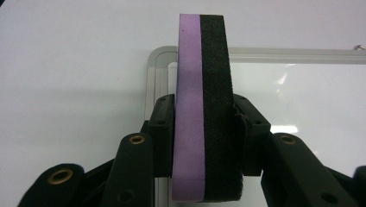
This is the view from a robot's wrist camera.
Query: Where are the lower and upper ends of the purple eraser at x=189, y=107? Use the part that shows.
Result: x=189, y=201 and x=190, y=14
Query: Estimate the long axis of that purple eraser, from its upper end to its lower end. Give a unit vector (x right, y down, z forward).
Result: [-0.02, 0.95, -0.32]
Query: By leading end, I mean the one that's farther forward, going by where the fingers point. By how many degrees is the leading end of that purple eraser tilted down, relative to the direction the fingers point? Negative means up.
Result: -53
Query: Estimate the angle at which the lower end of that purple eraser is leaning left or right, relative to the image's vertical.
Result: 0 degrees.
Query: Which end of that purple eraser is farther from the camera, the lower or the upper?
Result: Upper.
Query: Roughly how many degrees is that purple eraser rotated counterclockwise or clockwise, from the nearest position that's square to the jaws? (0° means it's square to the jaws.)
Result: Clockwise by 1 degree.
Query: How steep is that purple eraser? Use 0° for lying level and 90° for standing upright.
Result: 9 degrees.
